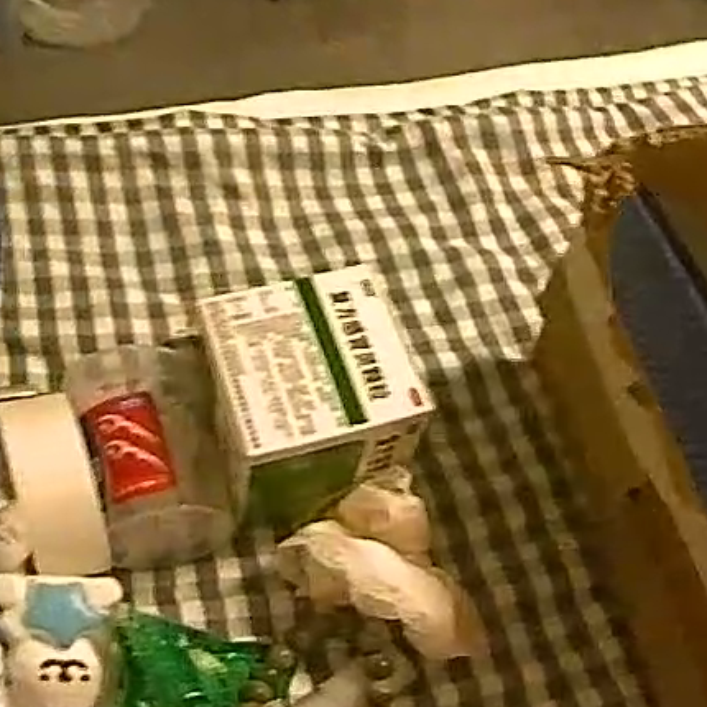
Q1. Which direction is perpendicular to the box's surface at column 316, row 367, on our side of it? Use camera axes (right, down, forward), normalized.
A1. x=0.13, y=-0.48, z=-0.87

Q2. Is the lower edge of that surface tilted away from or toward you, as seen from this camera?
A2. toward

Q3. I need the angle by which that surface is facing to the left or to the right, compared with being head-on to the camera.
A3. right by 7°

